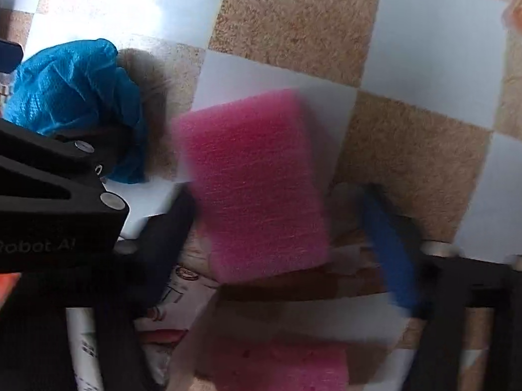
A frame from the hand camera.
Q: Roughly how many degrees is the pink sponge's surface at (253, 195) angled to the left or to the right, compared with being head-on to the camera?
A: Left by 6 deg.
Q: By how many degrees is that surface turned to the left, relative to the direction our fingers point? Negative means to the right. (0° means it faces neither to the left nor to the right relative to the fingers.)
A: 1
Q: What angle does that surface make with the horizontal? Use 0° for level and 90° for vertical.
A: 6 deg.
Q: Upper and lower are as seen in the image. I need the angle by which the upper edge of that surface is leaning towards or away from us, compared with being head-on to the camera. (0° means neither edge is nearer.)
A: Towards by 16 deg.
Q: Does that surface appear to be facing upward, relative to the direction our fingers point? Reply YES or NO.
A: YES
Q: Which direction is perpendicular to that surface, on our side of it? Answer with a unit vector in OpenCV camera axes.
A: [-0.08, 0.27, -0.96]
